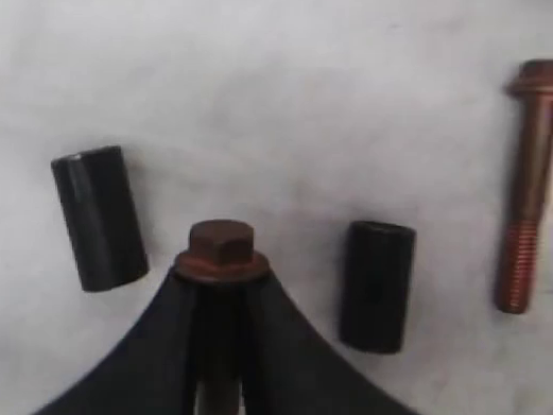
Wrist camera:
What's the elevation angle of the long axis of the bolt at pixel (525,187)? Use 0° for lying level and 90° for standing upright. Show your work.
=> Ends: lower (515,314); upper (535,60)
Axis, upper to lower (right, down, forward): [-0.03, 0.98, 0.19]
Up: [0.26, 0.14, -0.95]
Result: 3°
